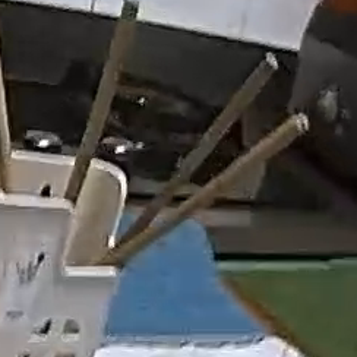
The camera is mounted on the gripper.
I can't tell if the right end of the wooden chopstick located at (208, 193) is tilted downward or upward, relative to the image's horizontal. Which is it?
up
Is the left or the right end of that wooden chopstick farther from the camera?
left
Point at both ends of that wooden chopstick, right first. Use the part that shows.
(306, 117) and (107, 266)
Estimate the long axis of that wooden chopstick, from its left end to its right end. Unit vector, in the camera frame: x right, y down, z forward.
[0.77, -0.56, -0.32]
